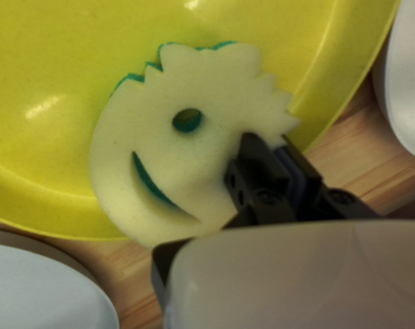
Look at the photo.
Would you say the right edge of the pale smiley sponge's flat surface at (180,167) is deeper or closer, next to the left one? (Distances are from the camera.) Deeper
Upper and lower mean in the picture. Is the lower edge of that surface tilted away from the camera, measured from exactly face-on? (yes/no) Yes
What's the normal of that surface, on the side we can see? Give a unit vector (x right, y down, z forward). (0.21, 0.35, -0.91)
